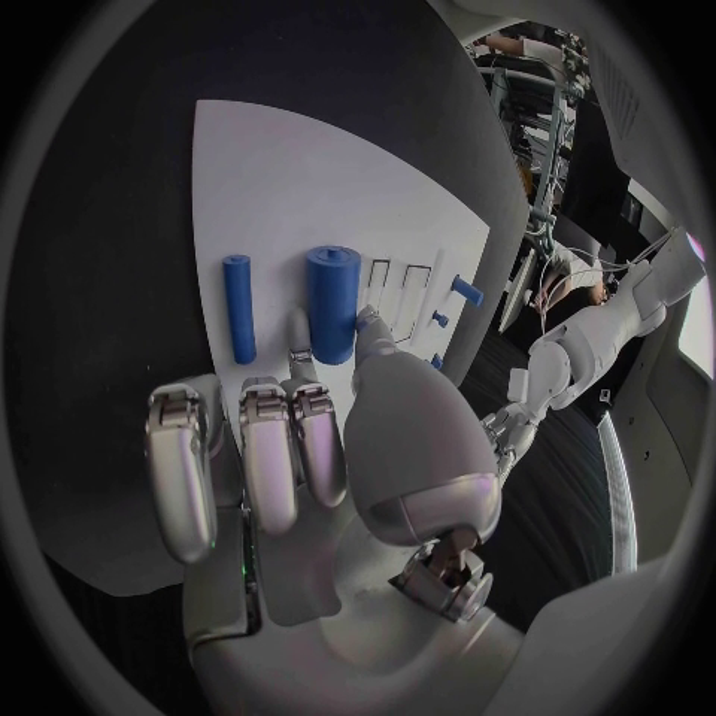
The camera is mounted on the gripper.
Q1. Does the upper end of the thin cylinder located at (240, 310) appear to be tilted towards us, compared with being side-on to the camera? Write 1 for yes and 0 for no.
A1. 1

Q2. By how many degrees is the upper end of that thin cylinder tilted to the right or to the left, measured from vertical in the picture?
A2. Left by 6°.

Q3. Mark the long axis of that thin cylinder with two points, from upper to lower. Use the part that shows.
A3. (235, 255) and (247, 364)

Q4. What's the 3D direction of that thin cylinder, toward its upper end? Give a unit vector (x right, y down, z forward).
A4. (0.20, -0.77, -0.61)

